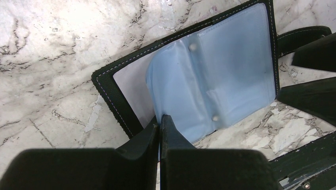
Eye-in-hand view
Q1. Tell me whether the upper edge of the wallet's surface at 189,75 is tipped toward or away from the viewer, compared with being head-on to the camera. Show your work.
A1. Normal (right, down, forward): x=0.21, y=0.33, z=-0.92
Result: Toward the viewer

